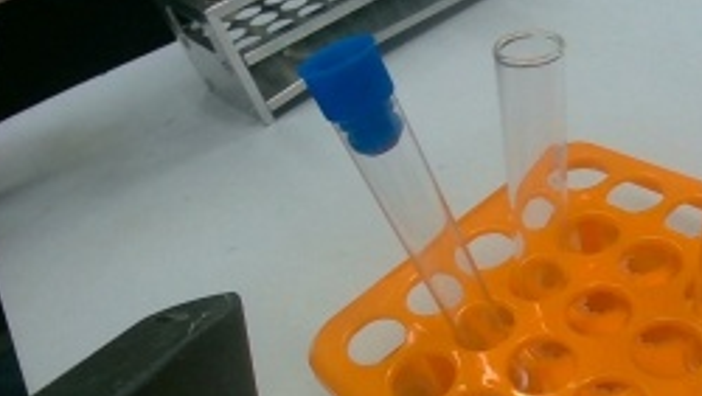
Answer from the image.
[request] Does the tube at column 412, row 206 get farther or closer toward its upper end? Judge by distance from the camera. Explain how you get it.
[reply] Ends: upper column 330, row 46; lower column 486, row 348
Axis, lower to upper (right, down, forward): [-0.43, -0.74, -0.51]
Result: Closer
